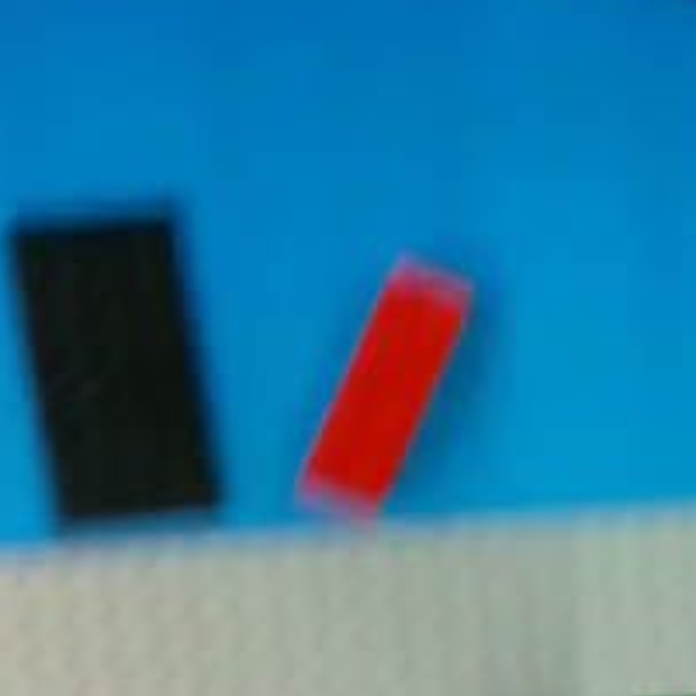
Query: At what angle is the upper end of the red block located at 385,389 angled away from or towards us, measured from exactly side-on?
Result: 8 degrees towards.
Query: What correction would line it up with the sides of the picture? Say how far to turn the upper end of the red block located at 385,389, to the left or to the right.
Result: Turn it 25 degrees left.
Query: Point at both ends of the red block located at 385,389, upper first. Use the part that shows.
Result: 440,269 and 329,512
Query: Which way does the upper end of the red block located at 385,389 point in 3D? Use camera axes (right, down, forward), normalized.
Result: [0.40, -0.91, -0.13]
